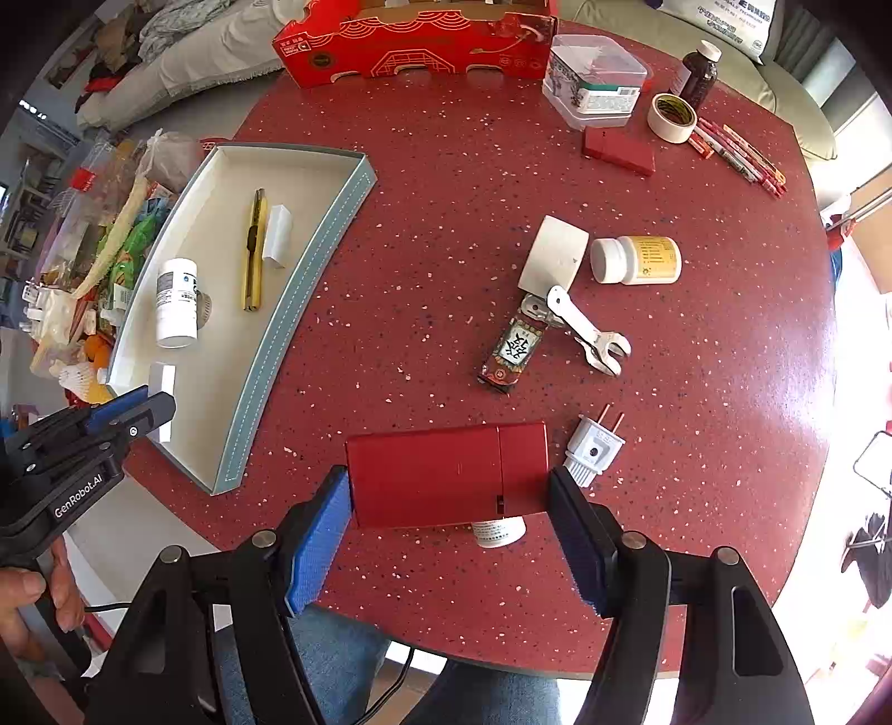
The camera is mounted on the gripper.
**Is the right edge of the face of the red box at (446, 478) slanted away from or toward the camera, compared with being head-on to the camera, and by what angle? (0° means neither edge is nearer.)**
1° away

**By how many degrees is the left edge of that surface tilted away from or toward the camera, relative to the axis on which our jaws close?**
1° toward

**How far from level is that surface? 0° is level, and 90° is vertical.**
7°

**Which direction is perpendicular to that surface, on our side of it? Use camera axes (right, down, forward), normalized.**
x=0.02, y=-0.14, z=-0.99

